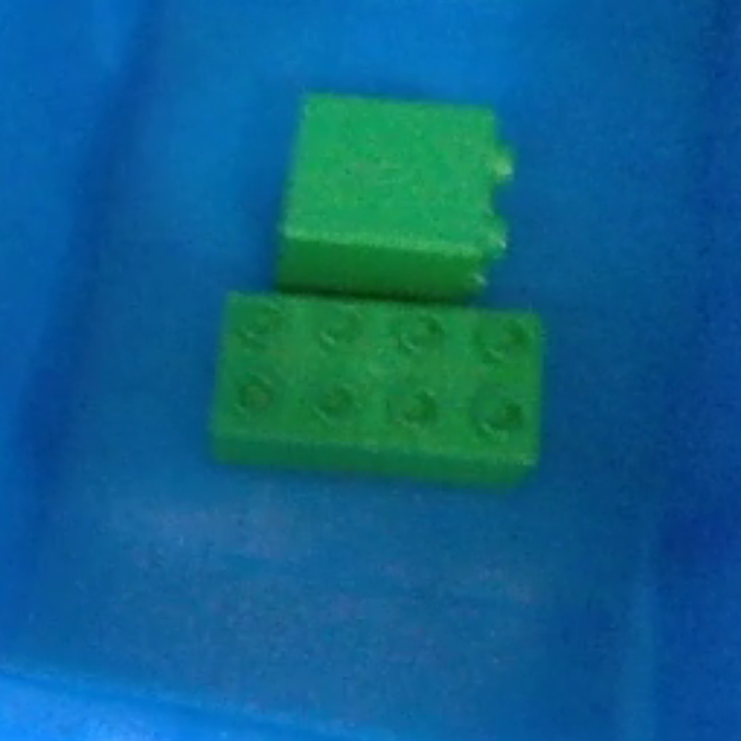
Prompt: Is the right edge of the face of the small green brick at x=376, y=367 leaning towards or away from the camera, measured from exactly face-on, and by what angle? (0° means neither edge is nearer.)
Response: Away by 8°.

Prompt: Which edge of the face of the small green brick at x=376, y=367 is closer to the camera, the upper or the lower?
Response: Lower.

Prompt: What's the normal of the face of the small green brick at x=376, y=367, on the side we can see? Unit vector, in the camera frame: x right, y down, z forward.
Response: [0.13, -0.30, -0.95]

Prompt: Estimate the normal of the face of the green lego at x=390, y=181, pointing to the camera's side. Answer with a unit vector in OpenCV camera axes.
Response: [0.13, -0.36, -0.92]

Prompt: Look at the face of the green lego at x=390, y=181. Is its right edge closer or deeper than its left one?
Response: Deeper.

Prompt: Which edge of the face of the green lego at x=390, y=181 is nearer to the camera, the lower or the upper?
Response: Lower.

